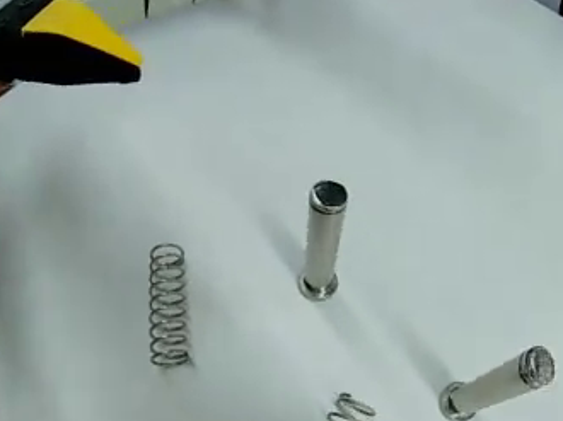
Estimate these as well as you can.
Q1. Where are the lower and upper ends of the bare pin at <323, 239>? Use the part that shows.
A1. <315, 298> and <331, 180>

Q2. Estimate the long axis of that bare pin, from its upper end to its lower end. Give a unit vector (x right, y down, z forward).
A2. (0.02, 0.64, 0.77)

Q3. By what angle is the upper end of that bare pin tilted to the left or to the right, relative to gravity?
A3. 1° to the right

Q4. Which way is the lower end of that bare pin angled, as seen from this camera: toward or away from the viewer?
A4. away from the viewer

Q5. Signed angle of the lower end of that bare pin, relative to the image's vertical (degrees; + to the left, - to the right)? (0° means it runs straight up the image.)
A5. 8

